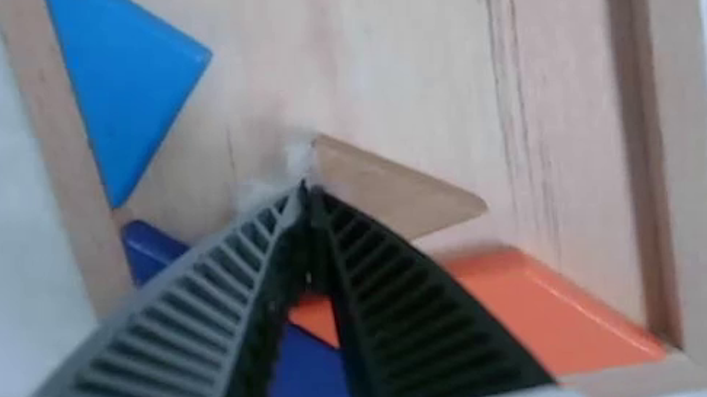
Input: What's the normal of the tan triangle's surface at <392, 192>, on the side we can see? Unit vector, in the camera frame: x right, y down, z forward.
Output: x=0.01, y=0.43, z=-0.90
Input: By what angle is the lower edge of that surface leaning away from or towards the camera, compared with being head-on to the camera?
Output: away by 25°
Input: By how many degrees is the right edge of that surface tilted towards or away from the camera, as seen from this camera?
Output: away by 4°
